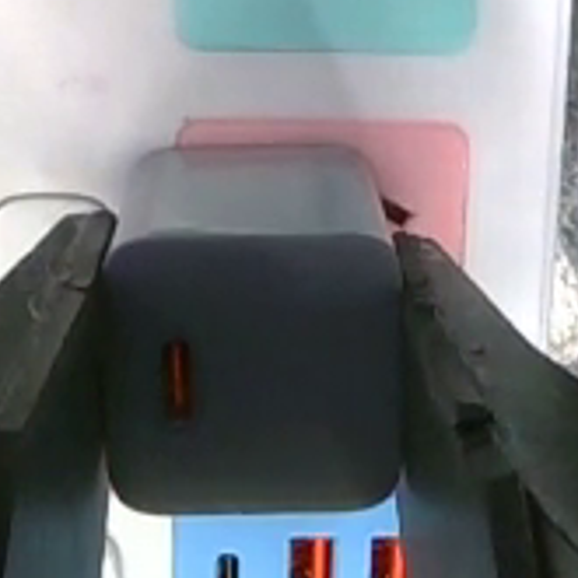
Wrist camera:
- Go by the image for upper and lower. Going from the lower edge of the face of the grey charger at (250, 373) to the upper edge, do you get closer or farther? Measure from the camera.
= closer
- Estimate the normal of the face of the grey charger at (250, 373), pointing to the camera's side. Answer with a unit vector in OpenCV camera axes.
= (0.01, 0.27, -0.96)
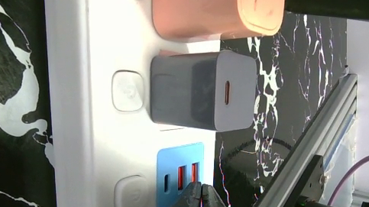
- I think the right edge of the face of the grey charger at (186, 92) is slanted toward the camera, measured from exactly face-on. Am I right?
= yes
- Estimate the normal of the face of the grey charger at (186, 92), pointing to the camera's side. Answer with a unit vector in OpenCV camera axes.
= (-0.66, 0.00, -0.75)
